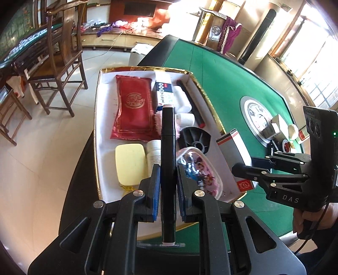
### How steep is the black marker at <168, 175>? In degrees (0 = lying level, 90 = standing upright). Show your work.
Ends: upper <169, 104>; lower <167, 245>
Axis, lower to upper (right, down, forward): x=0.01, y=-0.96, z=0.29
Up: x=0.25, y=-0.46, z=-0.85
Result: 11°

